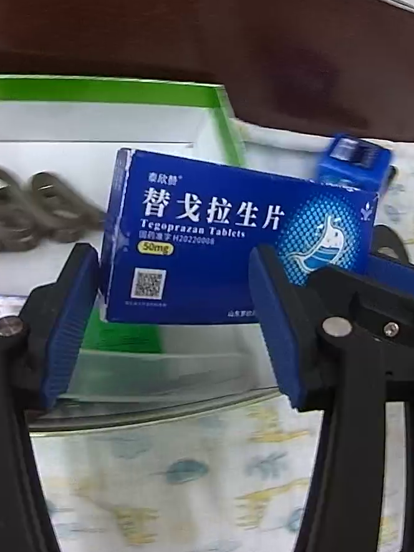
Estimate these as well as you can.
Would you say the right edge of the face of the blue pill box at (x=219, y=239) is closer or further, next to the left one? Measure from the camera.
Further
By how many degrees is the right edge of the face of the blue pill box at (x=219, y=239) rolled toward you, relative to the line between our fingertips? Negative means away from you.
-18
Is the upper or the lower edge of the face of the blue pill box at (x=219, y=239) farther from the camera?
Lower
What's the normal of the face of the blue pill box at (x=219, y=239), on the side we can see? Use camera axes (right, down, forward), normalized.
x=0.39, y=0.28, z=-0.88
